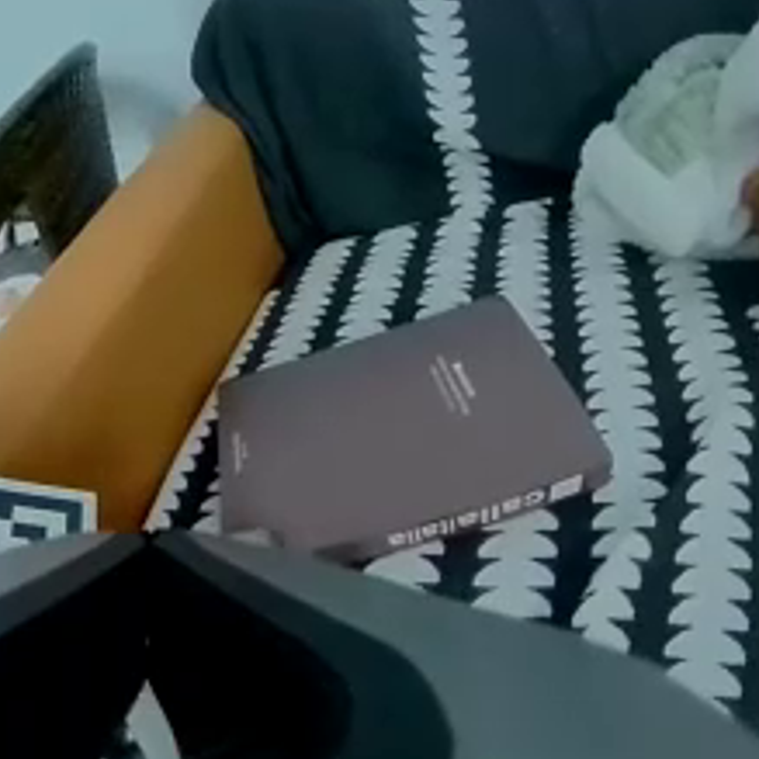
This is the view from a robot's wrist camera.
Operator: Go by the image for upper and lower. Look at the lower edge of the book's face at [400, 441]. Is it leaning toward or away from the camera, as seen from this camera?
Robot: toward
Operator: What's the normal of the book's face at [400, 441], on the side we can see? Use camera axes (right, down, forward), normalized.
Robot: x=-0.14, y=-0.62, z=-0.77
